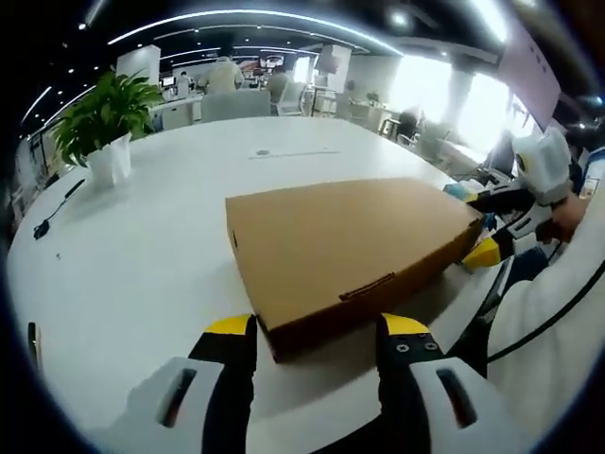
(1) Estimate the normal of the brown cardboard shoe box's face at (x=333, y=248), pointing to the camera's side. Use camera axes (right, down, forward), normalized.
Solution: [0.04, -0.83, -0.56]
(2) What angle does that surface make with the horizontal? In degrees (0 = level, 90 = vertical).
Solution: 8 deg
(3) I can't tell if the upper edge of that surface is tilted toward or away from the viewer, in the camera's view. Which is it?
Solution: away
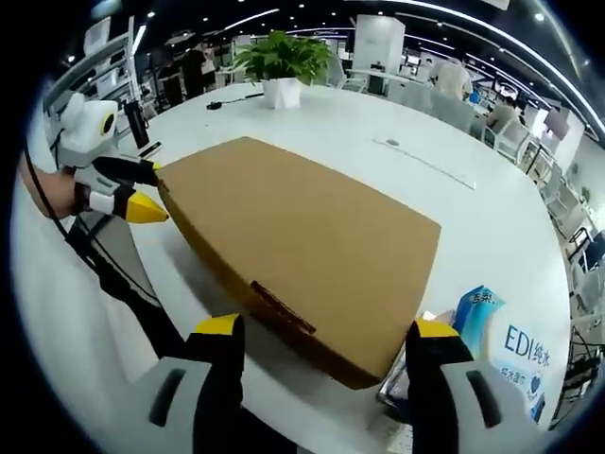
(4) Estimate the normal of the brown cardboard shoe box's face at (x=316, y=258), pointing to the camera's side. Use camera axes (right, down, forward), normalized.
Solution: [0.04, -0.73, -0.68]
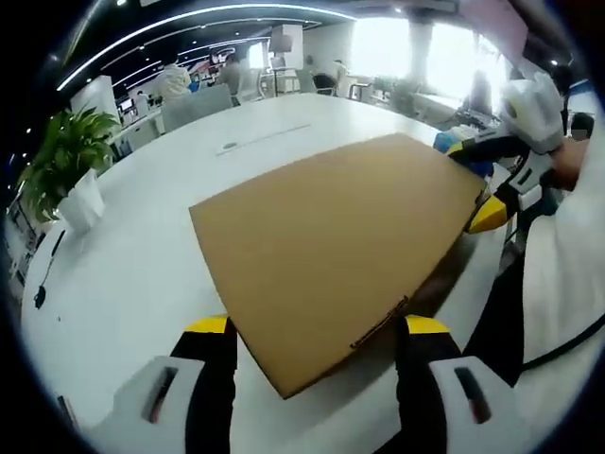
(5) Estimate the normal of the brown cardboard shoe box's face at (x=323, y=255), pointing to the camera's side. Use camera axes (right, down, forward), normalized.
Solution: [-0.03, -0.67, -0.74]
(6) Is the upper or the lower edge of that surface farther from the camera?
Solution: upper
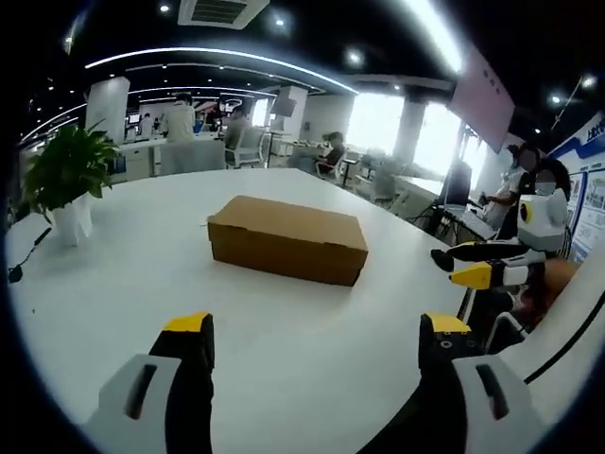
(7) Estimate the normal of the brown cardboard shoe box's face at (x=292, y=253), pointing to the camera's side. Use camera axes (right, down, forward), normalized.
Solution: [-0.11, 0.50, -0.86]
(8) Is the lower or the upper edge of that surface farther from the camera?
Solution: lower
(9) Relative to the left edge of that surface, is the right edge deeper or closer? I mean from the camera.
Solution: closer
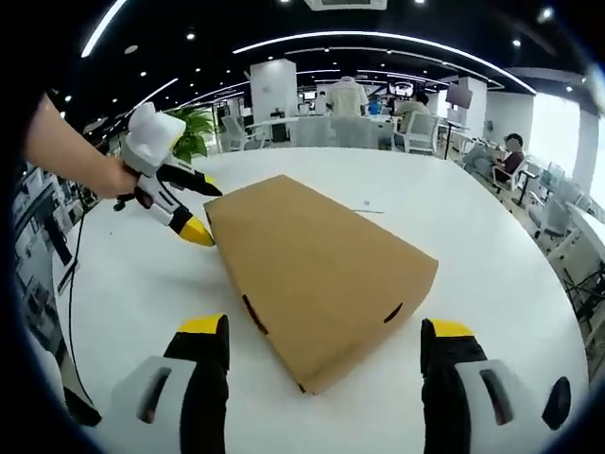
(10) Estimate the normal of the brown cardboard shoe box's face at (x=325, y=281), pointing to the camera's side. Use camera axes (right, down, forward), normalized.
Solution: [-0.08, -0.82, -0.56]
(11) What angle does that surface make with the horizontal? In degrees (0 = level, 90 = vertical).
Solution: 1 deg
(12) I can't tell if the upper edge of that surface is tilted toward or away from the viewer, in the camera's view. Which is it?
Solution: away
